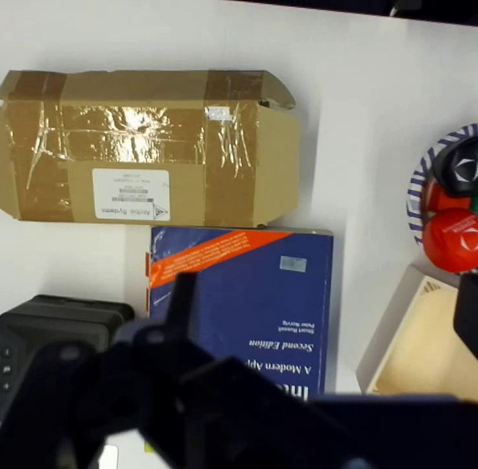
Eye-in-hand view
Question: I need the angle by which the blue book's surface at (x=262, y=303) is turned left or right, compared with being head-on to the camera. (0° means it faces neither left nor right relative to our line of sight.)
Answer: Left by 4°.

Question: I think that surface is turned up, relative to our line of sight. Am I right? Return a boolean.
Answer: False

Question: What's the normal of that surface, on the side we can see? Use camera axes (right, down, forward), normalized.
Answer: x=-0.11, y=0.13, z=-0.99

